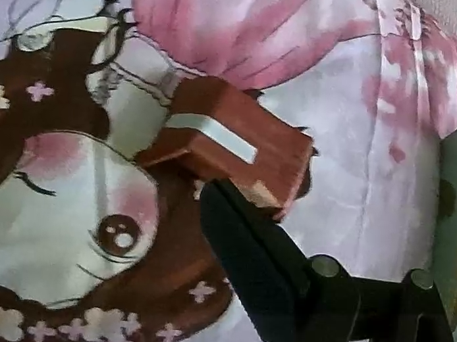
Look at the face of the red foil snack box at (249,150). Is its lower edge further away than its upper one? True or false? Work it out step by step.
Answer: Normal (right, down, forward): [0.47, -0.18, -0.86]
Result: false
